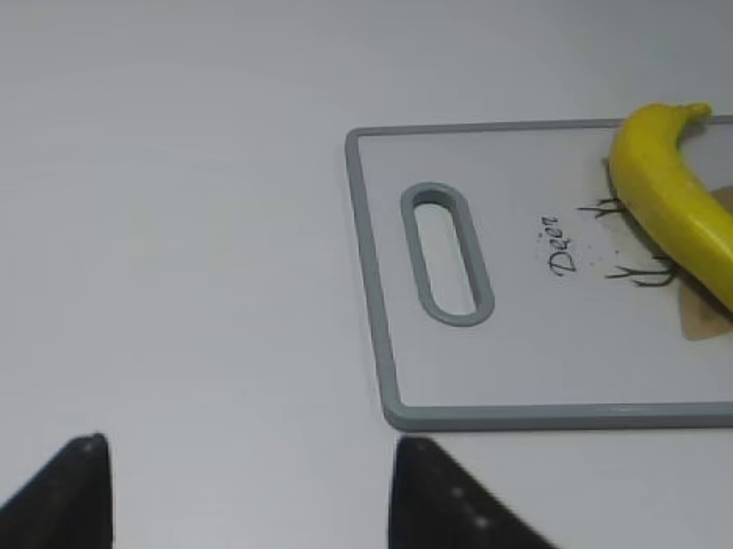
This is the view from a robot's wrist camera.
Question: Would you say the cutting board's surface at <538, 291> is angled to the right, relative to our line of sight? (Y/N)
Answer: Y

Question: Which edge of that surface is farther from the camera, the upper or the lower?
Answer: the upper edge

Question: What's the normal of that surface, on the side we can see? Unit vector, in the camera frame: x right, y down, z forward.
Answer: (0.09, -0.65, -0.75)

